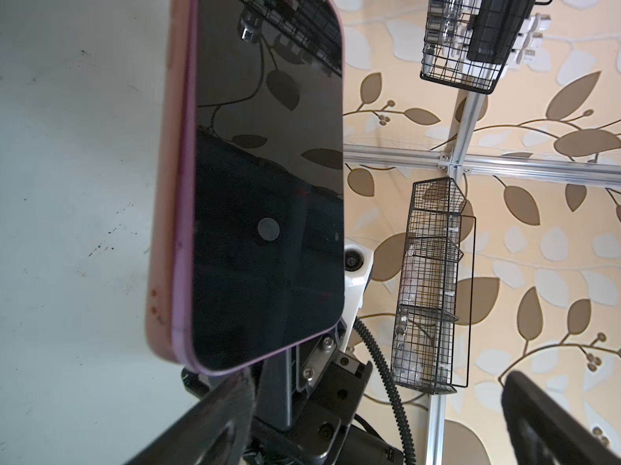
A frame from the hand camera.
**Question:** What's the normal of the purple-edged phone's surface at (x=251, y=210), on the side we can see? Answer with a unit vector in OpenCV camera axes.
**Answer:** (0.71, -0.07, -0.70)

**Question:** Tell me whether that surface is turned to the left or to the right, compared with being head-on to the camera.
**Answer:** Right.

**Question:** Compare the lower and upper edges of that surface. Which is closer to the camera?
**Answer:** Lower.

